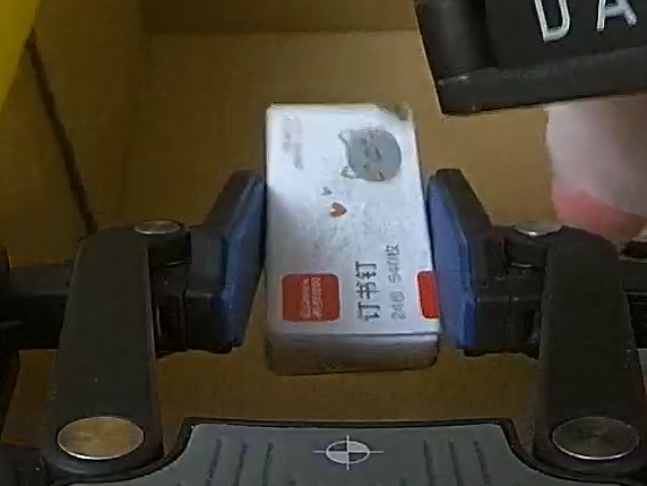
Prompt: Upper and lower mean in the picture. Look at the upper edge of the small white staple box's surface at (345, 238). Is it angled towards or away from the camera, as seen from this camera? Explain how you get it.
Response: Normal (right, down, forward): x=-0.05, y=-0.47, z=-0.88
Result: Away from the camera

